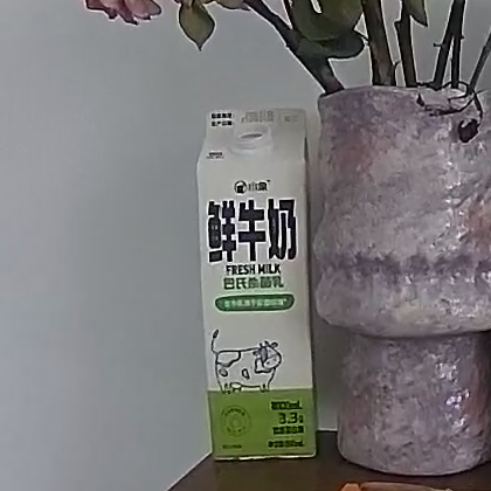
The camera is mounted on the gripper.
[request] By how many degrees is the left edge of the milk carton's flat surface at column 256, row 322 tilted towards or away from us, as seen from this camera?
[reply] 7 degrees away from us
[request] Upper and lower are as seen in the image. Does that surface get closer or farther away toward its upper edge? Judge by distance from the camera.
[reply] Closer
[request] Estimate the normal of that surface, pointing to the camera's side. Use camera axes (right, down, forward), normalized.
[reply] x=-0.14, y=0.08, z=-0.99
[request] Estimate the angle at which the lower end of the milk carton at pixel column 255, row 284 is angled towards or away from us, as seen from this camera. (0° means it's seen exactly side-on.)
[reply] 6 degrees away from us
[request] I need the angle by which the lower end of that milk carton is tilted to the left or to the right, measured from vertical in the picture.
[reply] 3 degrees to the right
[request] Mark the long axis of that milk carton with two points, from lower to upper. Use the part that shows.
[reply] column 267, row 458 and column 250, row 110
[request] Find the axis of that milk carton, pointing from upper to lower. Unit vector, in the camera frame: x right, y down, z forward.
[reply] x=0.05, y=1.00, z=0.06
